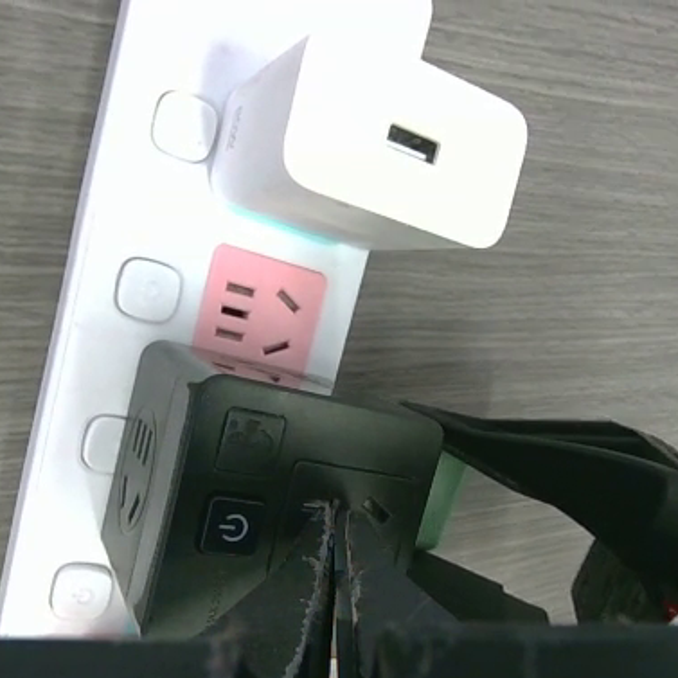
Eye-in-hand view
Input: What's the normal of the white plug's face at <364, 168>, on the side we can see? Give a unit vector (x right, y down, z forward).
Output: (0.32, 0.16, -0.93)
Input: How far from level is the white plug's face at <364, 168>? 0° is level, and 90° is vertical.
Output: 6°.
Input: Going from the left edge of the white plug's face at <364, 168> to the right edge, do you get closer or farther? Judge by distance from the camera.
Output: Farther.
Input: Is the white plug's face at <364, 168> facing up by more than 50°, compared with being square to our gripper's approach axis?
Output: No.
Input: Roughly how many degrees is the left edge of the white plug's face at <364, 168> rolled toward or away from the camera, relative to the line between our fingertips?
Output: 19° toward.
